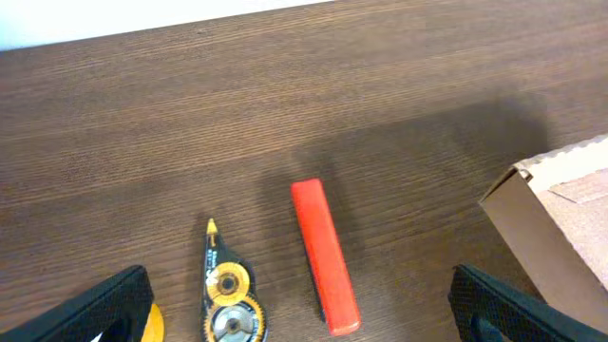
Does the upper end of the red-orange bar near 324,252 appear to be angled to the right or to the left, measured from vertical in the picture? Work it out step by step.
Ends: upper 304,180; lower 346,334
Result: Left

